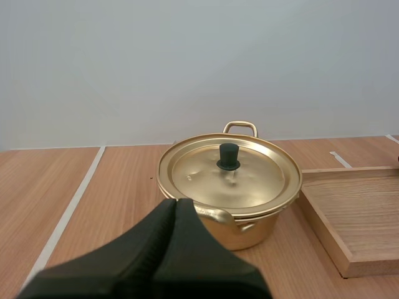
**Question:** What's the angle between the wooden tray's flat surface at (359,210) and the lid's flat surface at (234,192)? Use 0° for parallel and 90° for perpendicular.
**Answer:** 3 deg

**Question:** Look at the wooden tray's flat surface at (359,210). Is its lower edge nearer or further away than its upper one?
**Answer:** nearer

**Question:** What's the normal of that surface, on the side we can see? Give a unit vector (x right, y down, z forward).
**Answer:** (-0.01, -0.88, -0.48)

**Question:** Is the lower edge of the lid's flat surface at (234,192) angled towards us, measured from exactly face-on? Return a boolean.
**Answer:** true

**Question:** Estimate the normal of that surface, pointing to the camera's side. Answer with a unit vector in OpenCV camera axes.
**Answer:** (0.04, -0.87, -0.49)

